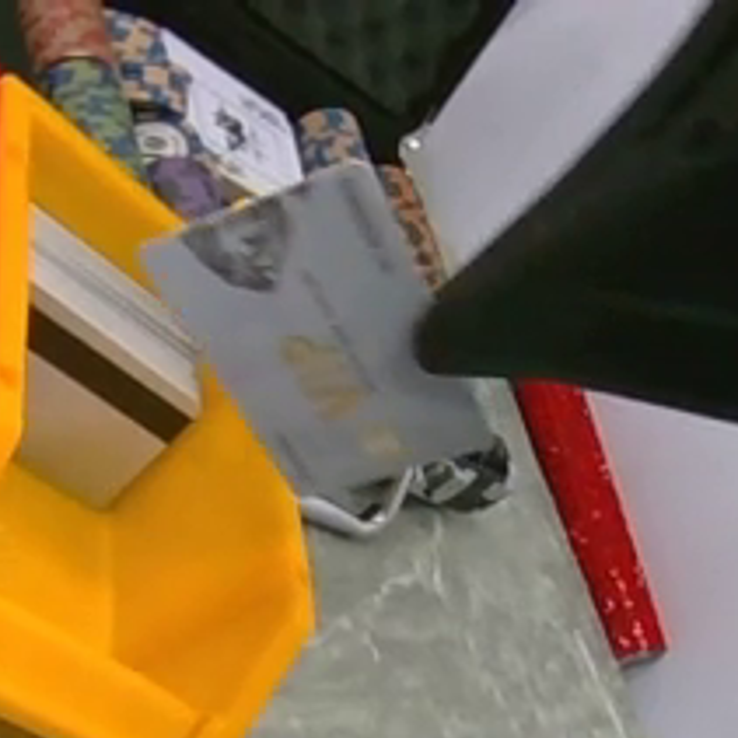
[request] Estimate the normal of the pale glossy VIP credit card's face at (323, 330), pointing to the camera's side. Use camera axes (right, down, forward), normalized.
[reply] [-0.06, 0.67, -0.74]
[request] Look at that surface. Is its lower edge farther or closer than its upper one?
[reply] Farther
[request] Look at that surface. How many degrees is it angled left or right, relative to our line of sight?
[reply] Left by 6°
